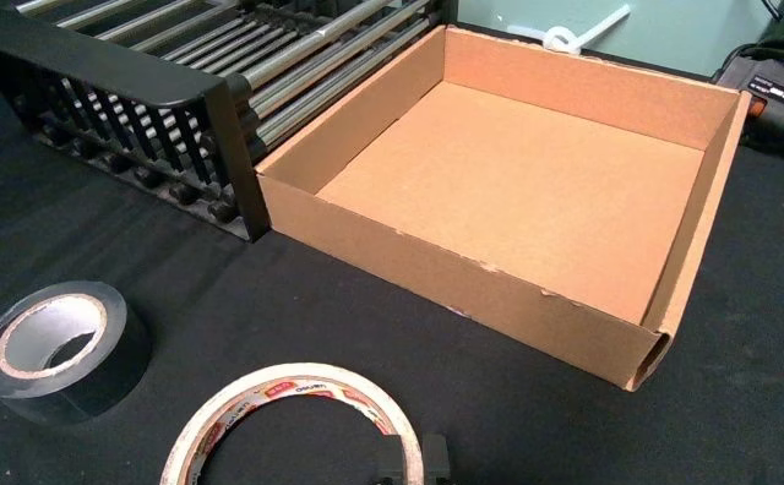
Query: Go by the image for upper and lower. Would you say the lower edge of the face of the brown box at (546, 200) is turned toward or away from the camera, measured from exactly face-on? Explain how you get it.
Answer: Normal (right, down, forward): [-0.04, -0.72, -0.69]
Result: toward
